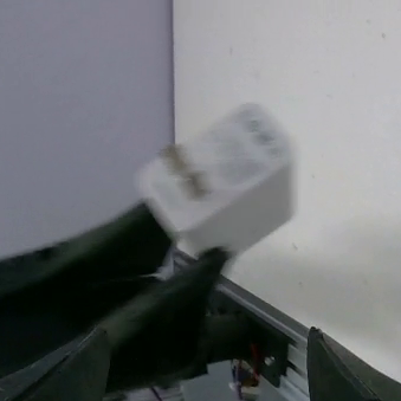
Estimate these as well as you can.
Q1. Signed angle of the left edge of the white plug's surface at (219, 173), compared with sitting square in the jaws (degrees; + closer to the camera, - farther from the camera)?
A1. -10

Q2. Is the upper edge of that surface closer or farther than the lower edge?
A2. farther

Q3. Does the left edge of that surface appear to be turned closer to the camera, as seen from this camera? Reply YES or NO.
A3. NO

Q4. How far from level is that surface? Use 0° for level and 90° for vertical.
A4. 58 degrees

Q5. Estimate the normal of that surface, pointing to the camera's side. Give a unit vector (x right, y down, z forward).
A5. (-0.23, -0.42, -0.88)

